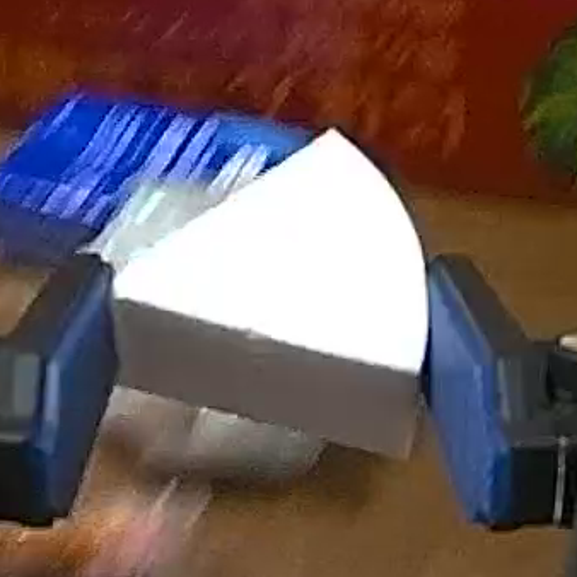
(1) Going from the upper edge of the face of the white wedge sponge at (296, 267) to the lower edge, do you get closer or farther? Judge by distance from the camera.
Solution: Closer.
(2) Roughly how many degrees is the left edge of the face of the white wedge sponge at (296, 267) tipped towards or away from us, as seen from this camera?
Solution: Away by 1°.
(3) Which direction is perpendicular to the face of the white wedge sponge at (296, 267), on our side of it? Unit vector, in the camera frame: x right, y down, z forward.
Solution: [-0.02, -0.61, -0.79]
